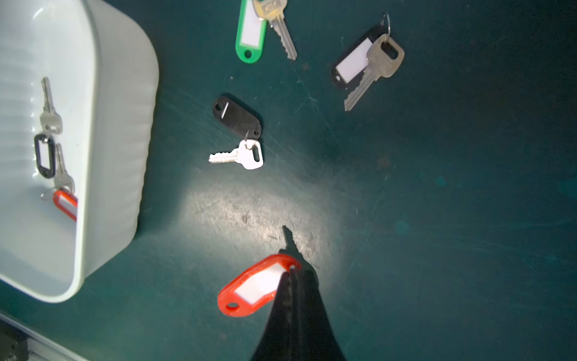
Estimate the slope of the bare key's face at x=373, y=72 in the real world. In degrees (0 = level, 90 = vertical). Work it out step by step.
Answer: Normal (right, down, forward): x=-0.15, y=0.36, z=-0.92
Up: x=-0.18, y=0.25, z=-0.95
Result: 7 deg
